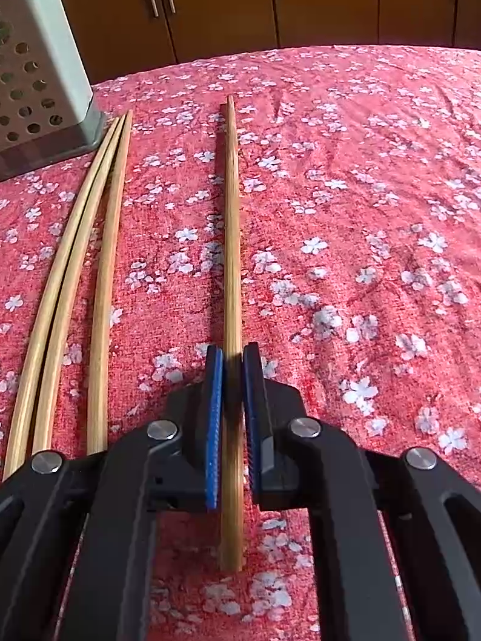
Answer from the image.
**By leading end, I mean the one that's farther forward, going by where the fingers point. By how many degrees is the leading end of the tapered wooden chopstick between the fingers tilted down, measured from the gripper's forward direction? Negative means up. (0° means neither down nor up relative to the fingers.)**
-35

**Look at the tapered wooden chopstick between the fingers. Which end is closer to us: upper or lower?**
Lower

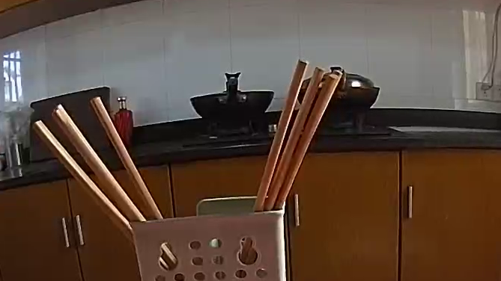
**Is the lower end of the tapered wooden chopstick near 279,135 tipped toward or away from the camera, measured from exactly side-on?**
Away

